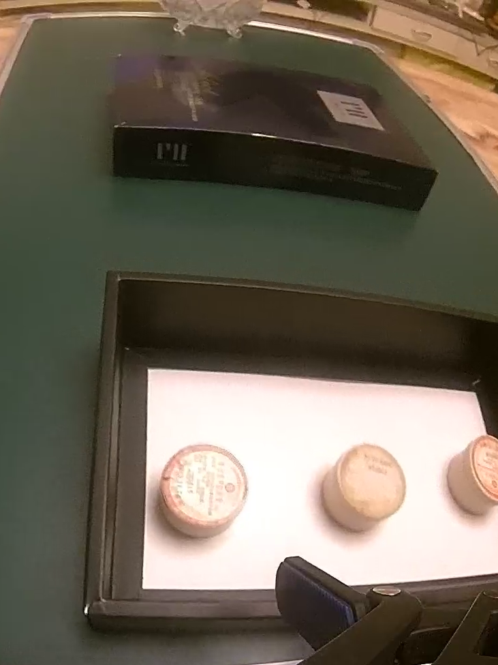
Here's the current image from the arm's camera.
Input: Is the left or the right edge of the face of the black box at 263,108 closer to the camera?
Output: the left edge
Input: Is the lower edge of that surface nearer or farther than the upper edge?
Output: nearer
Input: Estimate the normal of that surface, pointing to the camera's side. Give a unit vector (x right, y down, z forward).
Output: (0.22, -0.60, -0.77)
